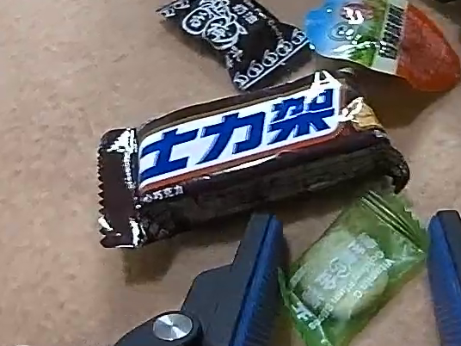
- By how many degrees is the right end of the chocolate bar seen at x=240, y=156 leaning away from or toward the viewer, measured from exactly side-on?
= toward by 3 degrees
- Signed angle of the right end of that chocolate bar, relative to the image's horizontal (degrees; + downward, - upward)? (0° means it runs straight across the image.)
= -15
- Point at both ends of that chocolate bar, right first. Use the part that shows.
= x=392, y=113 and x=89, y=197
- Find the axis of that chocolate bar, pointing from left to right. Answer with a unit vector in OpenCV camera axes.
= [0.96, -0.27, -0.07]
